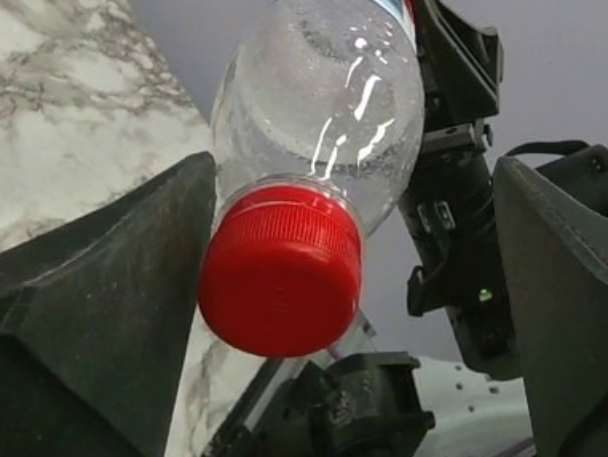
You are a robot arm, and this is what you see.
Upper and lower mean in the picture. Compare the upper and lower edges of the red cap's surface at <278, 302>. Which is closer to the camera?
The upper edge.
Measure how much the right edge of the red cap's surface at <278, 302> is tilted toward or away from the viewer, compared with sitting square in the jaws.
3° away from the viewer.
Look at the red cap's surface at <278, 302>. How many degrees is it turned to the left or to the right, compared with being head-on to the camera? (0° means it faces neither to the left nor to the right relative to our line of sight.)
6° to the left.
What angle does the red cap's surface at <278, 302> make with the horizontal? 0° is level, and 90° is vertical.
88°.
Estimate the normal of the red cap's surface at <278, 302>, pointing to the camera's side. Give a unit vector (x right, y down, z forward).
x=-0.06, y=0.54, z=-0.84
